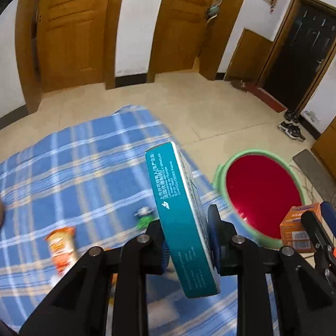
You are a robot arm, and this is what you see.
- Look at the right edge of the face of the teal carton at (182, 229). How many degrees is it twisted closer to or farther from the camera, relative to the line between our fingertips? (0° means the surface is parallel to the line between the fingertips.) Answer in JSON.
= {"direction": "closer", "degrees": 12}
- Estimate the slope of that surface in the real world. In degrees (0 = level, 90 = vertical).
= 35 degrees
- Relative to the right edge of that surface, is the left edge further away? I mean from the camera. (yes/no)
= yes
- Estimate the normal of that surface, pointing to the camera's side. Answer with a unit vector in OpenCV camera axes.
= [-0.34, -0.23, -0.91]
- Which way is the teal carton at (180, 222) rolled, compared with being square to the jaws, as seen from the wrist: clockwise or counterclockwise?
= CCW
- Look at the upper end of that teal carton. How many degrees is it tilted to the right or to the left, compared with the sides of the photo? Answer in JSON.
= {"direction": "left", "degrees": 17}
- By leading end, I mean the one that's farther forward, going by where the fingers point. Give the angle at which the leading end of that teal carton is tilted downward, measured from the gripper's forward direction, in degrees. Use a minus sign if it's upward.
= -57
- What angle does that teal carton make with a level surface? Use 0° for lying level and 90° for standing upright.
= 15 degrees
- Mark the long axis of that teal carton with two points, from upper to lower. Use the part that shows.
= (159, 144) and (206, 297)
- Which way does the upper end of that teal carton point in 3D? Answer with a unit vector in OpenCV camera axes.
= [-0.24, -0.92, 0.32]
